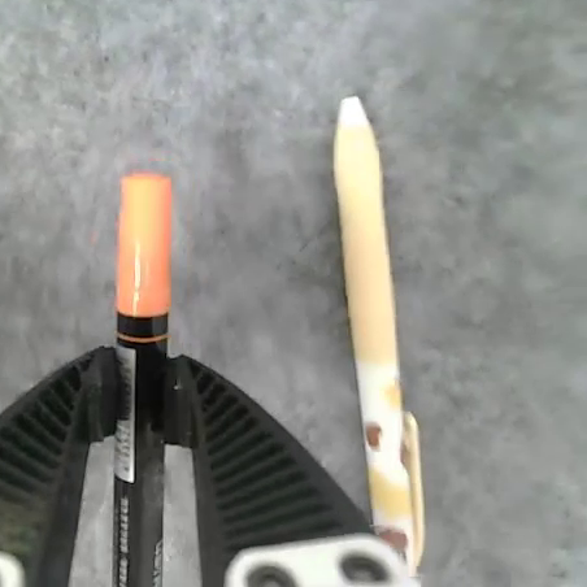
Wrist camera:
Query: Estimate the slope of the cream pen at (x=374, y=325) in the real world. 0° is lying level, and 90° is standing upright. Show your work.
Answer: Ends: lower (x=403, y=575); upper (x=347, y=97)
Axis, upper to lower (right, down, forward): (0.13, 0.96, 0.25)
Up: (0.23, 0.23, -0.94)
Result: 1°
